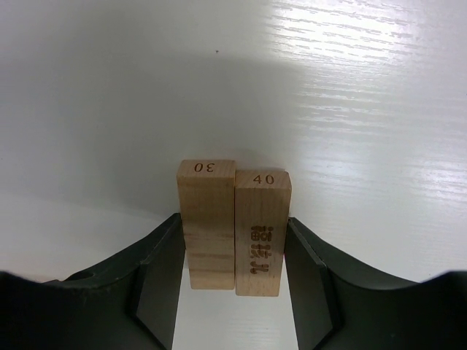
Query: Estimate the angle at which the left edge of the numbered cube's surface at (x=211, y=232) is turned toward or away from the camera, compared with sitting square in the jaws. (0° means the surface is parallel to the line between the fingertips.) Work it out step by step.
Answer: Normal (right, down, forward): [-0.04, 0.52, -0.85]
Line between the fingertips: [1.00, -0.01, -0.01]
Result: 2 degrees away
